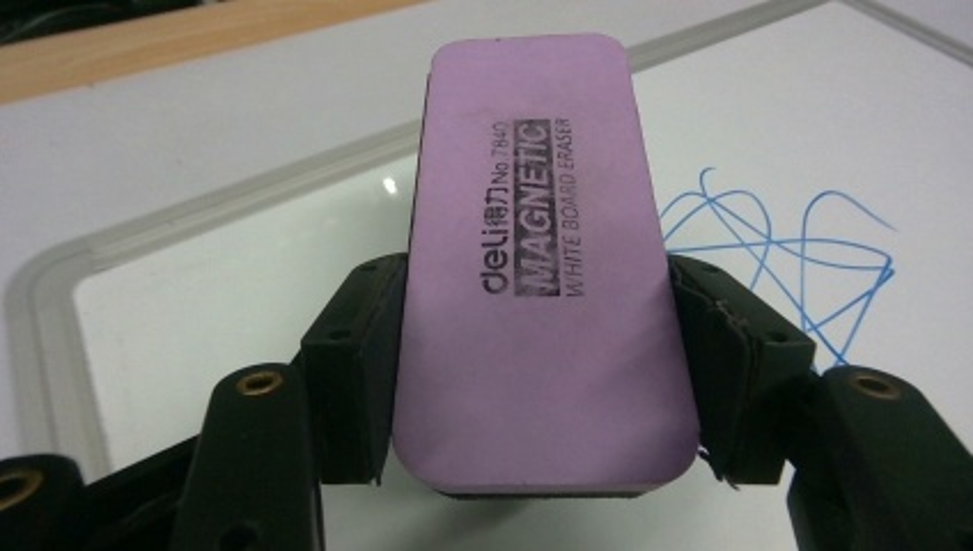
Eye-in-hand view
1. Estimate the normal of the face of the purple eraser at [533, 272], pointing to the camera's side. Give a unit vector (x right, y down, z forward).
x=-0.02, y=-0.45, z=-0.89
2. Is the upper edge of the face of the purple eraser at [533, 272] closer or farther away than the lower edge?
farther away
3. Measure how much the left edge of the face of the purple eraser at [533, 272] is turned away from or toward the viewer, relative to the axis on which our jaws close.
2° away from the viewer
